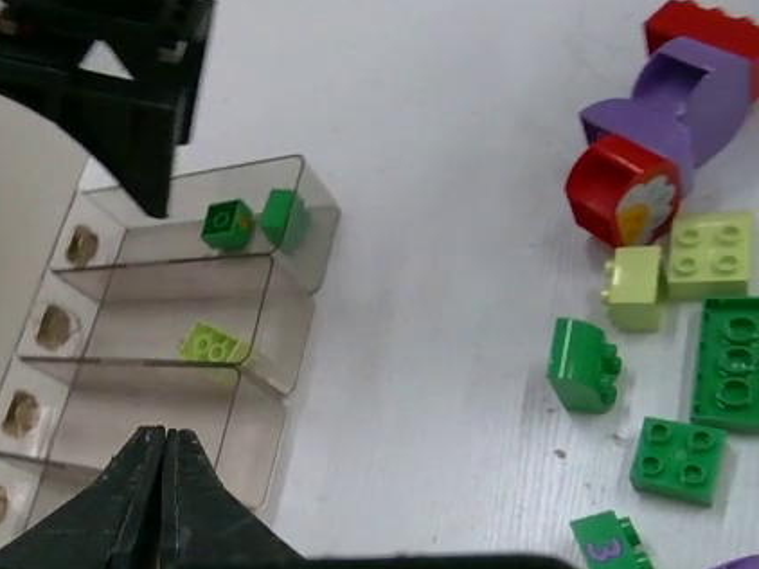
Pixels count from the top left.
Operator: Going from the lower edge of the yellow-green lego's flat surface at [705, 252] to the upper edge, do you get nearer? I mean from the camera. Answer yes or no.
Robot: No.
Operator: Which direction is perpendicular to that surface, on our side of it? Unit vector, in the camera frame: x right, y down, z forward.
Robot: (-0.28, -0.48, -0.83)
